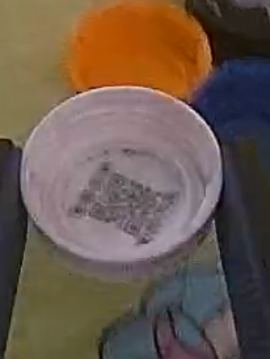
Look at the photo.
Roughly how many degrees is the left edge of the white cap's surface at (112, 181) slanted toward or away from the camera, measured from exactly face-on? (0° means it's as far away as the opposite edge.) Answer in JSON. {"direction": "toward", "degrees": 3}
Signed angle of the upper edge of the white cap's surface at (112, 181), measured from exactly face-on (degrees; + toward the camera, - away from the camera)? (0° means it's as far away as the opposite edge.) -13
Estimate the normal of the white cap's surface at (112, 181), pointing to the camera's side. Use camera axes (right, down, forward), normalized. (0.07, -0.23, -0.97)
